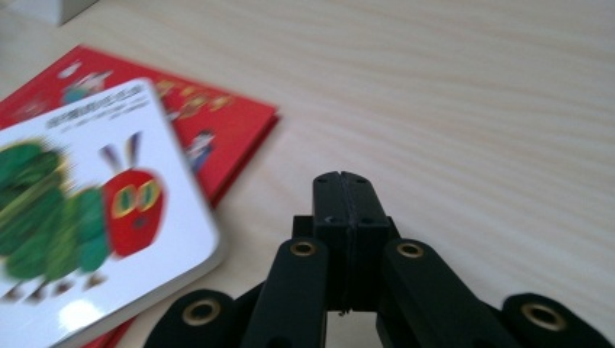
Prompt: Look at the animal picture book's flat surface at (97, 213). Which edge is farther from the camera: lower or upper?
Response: Upper

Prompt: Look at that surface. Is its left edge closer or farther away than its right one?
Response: Farther away

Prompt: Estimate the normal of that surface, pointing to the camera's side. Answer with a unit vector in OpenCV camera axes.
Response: x=-0.08, y=-0.56, z=-0.83

